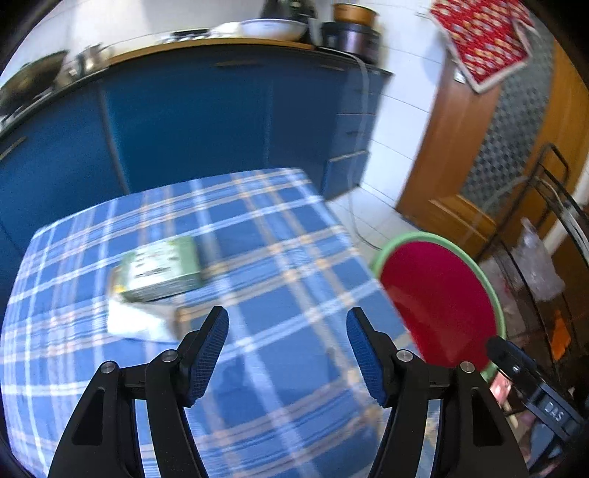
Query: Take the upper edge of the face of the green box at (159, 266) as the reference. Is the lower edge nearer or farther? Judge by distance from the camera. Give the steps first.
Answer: Normal (right, down, forward): x=0.12, y=-0.73, z=-0.68
Result: Nearer.
